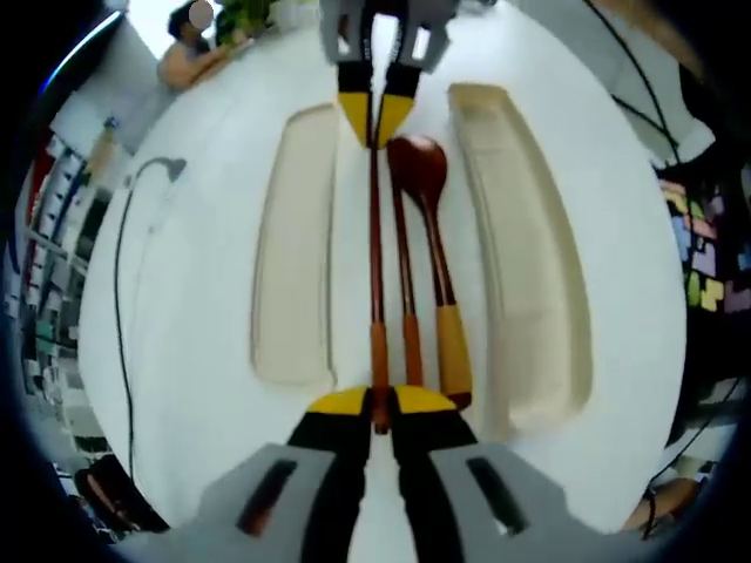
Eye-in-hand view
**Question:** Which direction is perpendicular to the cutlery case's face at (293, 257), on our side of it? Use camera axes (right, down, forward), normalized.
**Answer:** [-0.20, -0.26, -0.94]

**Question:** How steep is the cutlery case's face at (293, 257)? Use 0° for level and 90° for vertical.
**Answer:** 0°

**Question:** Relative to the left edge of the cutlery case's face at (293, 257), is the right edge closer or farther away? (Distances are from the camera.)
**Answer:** closer

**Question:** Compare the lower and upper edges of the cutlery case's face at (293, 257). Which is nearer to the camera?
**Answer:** lower

